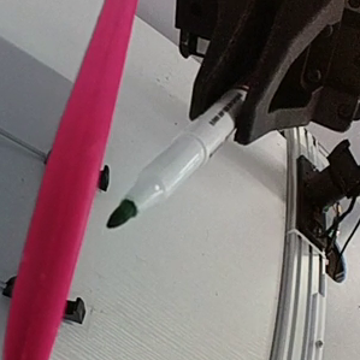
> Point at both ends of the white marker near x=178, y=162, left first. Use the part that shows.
x=108, y=227 and x=246, y=93
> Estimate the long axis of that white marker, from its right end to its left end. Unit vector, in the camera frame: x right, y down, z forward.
(-0.48, 0.49, -0.73)
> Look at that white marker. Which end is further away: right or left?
right
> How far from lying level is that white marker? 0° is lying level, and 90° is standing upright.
6 degrees
